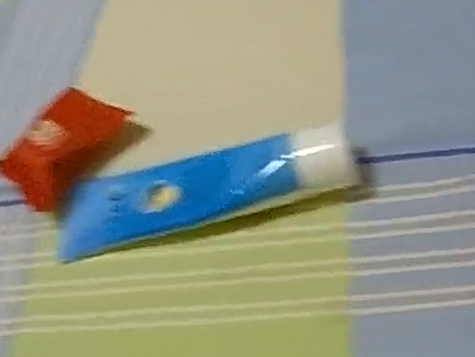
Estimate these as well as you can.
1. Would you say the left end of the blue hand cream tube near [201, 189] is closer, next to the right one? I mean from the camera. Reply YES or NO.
NO
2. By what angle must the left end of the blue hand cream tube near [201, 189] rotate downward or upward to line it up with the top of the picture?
Turn it 15 deg up
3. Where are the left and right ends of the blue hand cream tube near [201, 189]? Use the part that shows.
[51, 230] and [352, 149]
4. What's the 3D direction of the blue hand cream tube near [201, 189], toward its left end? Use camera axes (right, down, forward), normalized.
(-0.90, 0.24, 0.35)
